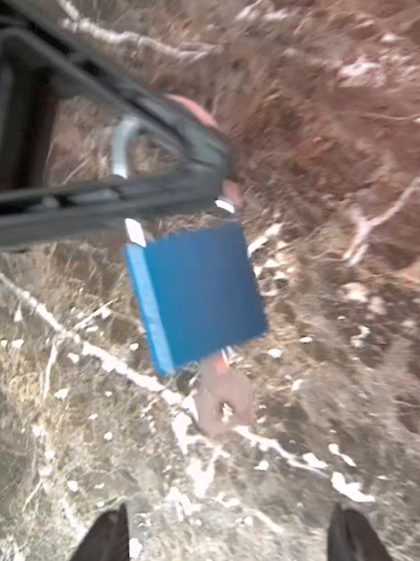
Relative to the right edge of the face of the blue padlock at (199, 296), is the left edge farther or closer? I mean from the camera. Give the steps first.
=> Normal (right, down, forward): [0.24, 0.00, -0.97]
Result: Closer.
